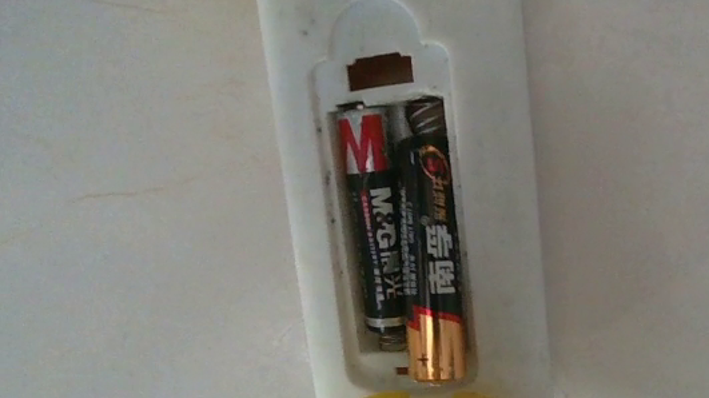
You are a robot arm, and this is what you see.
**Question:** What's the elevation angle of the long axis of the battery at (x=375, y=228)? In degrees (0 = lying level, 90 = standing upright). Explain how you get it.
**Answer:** Ends: upper (x=362, y=104); lower (x=388, y=352)
Axis, lower to upper (right, down, forward): x=-0.10, y=-0.99, z=-0.07
Up: x=-0.36, y=0.12, z=-0.93
Result: 1°

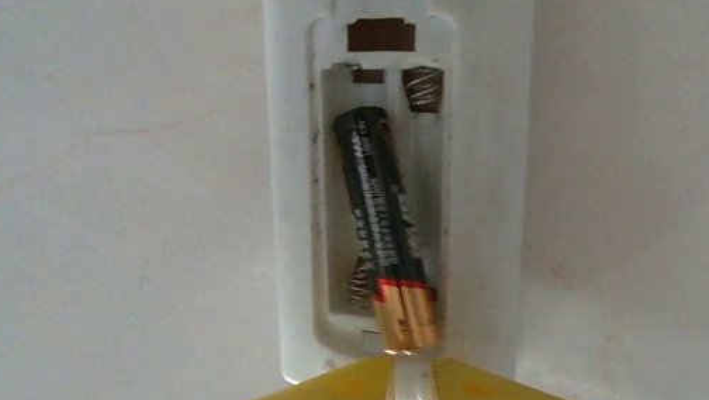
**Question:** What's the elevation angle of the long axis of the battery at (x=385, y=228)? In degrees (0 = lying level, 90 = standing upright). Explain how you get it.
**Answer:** Ends: upper (x=358, y=108); lower (x=413, y=352)
Axis, lower to upper (right, down, forward): x=-0.22, y=-0.97, z=-0.04
Up: x=-0.33, y=0.25, z=-0.91
Result: 8°

